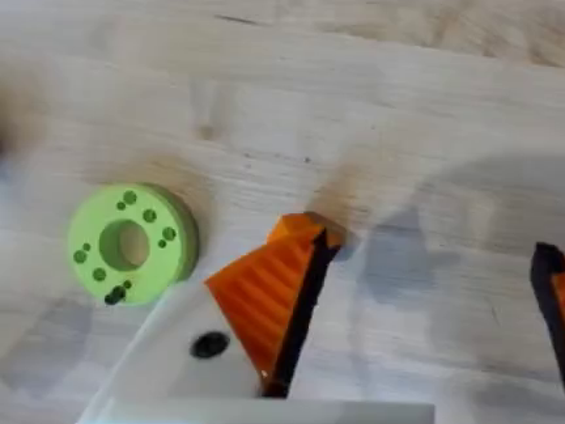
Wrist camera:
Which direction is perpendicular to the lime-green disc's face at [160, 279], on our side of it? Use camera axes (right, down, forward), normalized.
(-0.32, 0.02, -0.95)
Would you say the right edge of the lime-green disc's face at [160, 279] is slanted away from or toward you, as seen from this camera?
Toward.
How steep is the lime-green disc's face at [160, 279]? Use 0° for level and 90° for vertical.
1°.
